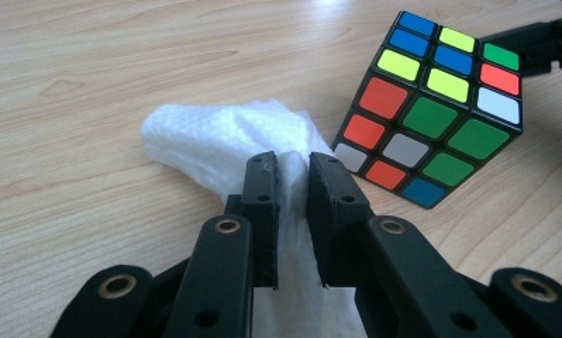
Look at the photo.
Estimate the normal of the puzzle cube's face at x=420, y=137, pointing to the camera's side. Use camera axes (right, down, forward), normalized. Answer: x=-0.42, y=0.68, z=-0.60
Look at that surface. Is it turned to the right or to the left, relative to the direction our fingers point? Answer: Left.
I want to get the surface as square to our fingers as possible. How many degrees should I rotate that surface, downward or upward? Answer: Turn it 33 degrees up.
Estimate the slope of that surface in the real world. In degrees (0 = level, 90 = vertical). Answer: 90 degrees.
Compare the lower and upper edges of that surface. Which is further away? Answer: Lower.
